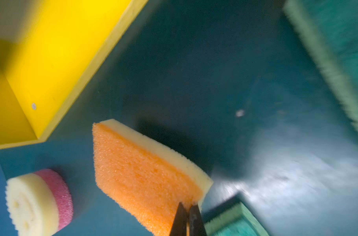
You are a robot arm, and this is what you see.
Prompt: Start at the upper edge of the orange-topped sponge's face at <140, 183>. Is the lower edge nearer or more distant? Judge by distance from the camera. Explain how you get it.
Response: Normal (right, down, forward): x=-0.49, y=0.09, z=-0.87
Result: More distant

